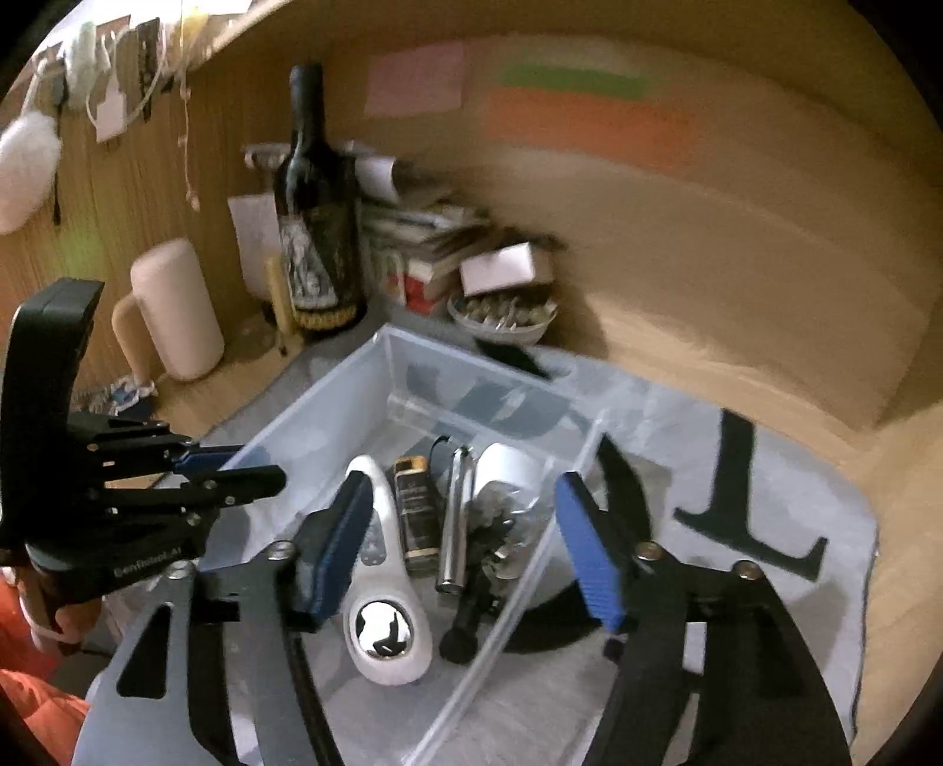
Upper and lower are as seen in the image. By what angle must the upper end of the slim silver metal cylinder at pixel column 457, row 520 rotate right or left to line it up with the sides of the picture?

turn it 6 deg left

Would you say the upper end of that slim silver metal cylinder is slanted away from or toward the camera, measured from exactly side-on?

away from the camera

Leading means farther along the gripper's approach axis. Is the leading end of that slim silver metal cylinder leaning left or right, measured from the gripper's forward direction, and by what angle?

5 deg right

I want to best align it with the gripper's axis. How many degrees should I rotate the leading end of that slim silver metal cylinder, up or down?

turn it 22 deg down

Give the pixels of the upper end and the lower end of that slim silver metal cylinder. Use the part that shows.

column 464, row 446 and column 449, row 593

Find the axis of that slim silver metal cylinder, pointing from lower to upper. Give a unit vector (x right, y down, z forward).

x=0.05, y=-0.58, z=0.81

